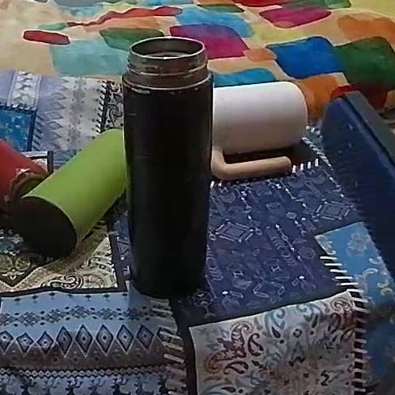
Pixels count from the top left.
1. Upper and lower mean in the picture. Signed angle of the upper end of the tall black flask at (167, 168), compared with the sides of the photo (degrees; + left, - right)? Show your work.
Ends: upper (163, 37); lower (169, 297)
Result: 1
